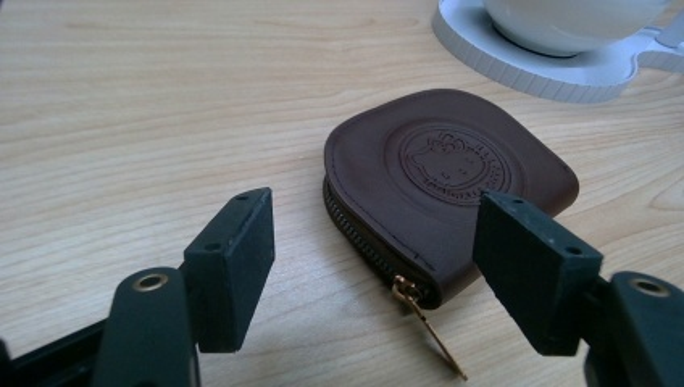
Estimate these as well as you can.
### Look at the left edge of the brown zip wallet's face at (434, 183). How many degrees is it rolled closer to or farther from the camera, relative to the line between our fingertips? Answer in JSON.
{"direction": "closer", "degrees": 8}

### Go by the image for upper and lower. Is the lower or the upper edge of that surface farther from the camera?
Upper

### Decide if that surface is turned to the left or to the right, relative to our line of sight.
Right

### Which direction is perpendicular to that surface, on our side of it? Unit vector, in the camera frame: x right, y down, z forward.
(0.13, -0.59, -0.80)

